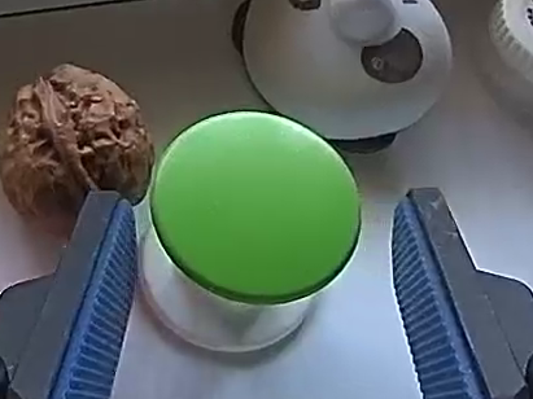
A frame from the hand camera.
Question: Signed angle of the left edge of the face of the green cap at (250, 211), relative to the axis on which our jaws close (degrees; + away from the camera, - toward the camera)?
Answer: -10

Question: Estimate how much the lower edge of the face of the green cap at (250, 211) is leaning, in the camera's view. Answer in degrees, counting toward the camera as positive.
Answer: 24

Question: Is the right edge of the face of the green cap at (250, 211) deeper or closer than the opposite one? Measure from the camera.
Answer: deeper

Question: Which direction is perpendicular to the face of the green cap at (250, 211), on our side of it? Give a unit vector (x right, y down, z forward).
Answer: (0.19, -0.41, -0.89)

